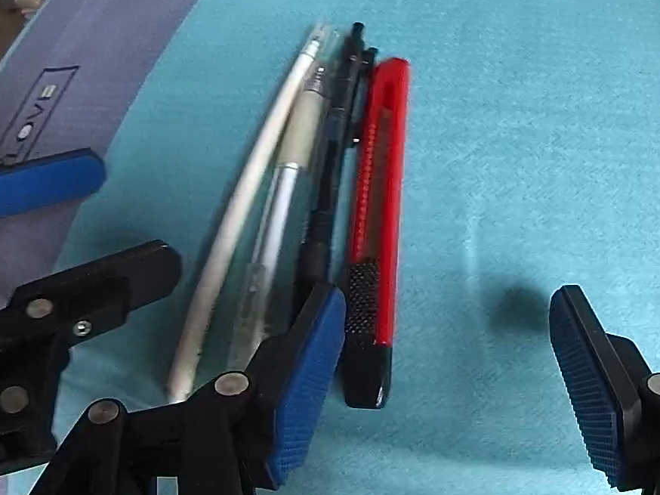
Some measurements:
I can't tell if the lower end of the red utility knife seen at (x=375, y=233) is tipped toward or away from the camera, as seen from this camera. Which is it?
toward
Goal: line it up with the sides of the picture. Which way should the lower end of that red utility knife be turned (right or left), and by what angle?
turn it 5° right
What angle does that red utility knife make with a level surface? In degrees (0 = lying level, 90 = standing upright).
2°
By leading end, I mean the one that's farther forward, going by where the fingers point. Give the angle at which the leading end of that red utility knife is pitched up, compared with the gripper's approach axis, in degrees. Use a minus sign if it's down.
43
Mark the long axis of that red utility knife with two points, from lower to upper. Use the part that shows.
(x=363, y=408) and (x=394, y=57)
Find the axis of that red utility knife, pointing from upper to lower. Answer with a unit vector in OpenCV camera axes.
x=-0.12, y=0.92, z=-0.37
